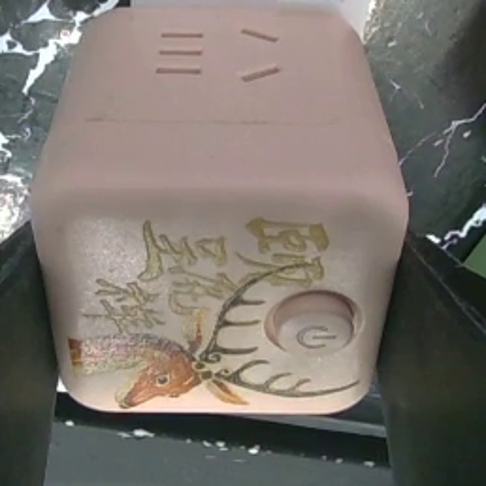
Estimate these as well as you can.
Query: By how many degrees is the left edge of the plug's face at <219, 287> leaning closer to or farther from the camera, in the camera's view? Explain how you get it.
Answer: Normal (right, down, forward): [0.03, 0.63, -0.78]
Result: closer by 1 degree
